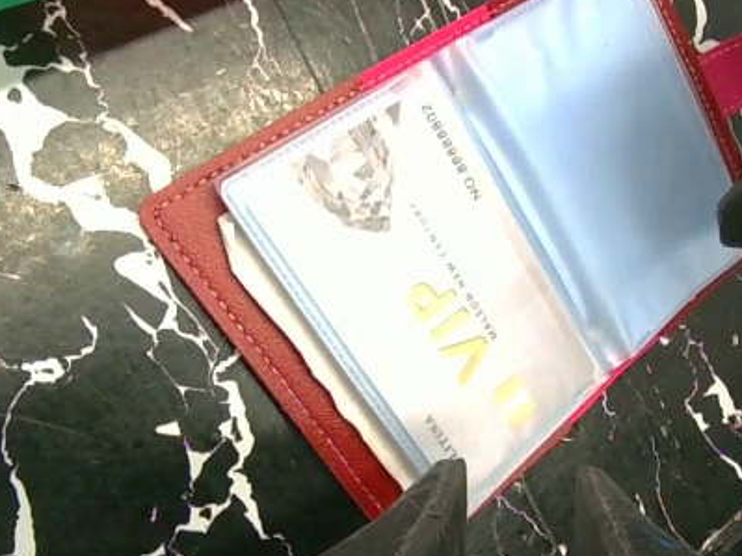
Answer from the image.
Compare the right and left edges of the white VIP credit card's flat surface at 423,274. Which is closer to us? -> Left
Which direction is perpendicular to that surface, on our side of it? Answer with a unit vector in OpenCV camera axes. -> x=0.36, y=-0.10, z=-0.93
